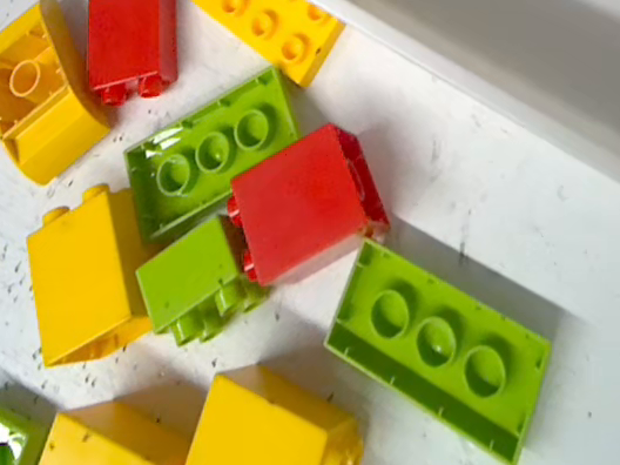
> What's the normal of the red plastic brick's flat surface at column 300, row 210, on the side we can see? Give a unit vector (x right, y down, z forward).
(-0.34, -0.05, -0.94)
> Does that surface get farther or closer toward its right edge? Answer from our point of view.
closer
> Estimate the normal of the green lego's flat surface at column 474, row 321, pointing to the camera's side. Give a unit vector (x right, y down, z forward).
(-0.37, -0.01, -0.93)
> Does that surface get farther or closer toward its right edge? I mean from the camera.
closer
